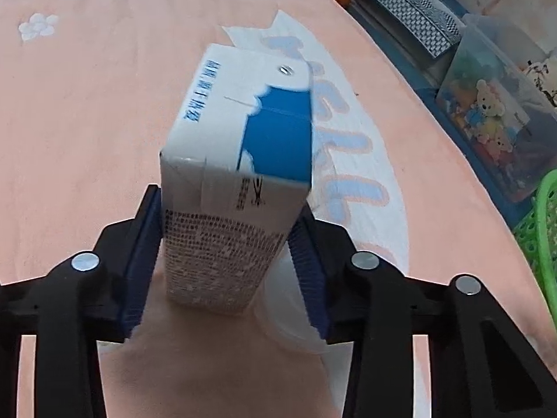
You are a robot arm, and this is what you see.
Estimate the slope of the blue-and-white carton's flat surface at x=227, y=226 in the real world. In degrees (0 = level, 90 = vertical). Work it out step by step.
Normal (right, down, forward): (-0.03, 0.80, -0.60)
Up: (0.28, -0.49, -0.82)
Result: 84°.
